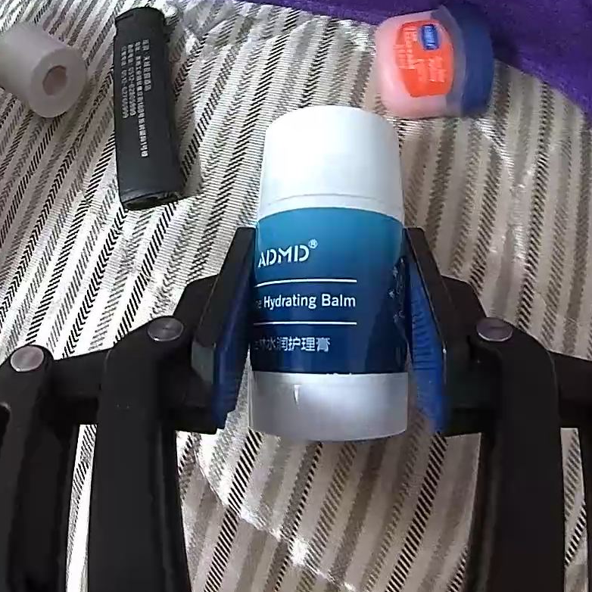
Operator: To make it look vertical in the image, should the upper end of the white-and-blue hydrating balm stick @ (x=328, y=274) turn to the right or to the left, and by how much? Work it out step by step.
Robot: Ends: upper (x=331, y=106); lower (x=325, y=440)
Result: Turn it 1° to the left
